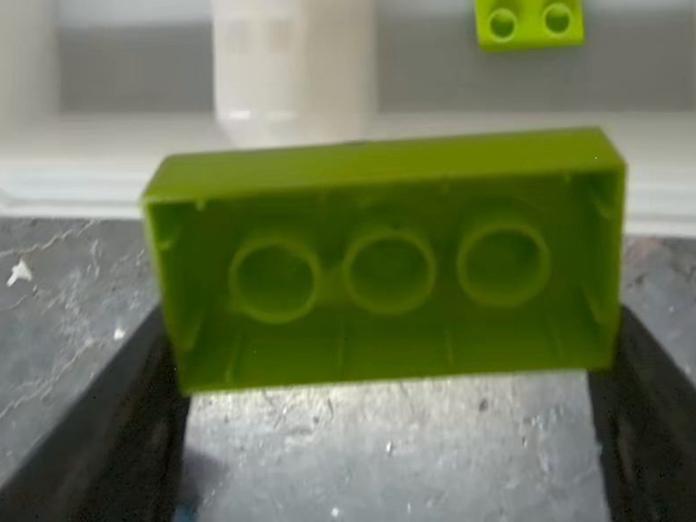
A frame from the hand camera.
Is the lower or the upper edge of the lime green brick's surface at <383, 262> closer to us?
the upper edge
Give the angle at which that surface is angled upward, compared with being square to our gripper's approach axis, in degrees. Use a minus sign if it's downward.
16
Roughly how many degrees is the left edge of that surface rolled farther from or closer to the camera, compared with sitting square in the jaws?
2 degrees closer to the camera
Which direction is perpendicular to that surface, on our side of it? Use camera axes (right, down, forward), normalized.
x=-0.02, y=0.56, z=-0.83
